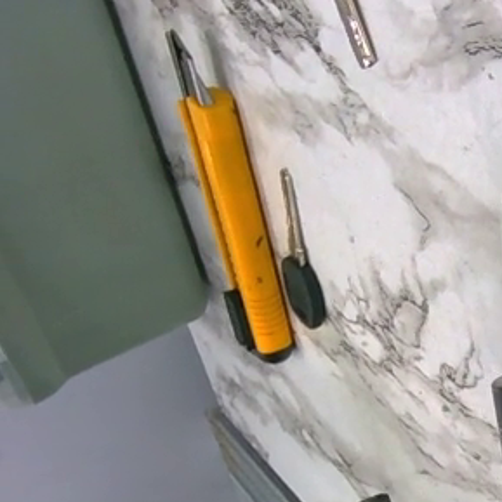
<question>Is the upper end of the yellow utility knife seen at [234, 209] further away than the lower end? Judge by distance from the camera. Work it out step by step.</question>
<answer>Ends: upper [189, 31]; lower [272, 362]
Axis, lower to upper (right, down, forward): [-0.17, -0.90, -0.40]
Result: no</answer>
